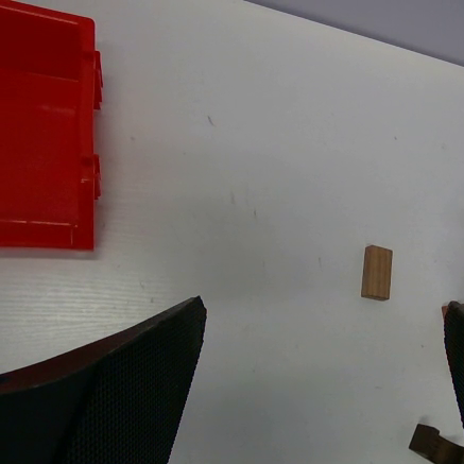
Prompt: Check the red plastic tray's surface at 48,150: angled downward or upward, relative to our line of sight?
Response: Up

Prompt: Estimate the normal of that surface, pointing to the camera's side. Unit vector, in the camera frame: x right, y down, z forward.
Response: [0.20, -0.26, -0.95]

